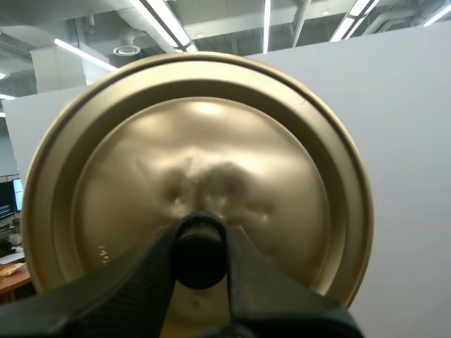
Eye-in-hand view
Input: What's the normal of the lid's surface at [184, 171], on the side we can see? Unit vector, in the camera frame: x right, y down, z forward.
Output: (0.07, -0.04, -1.00)
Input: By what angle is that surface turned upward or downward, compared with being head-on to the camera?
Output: 2 deg upward.
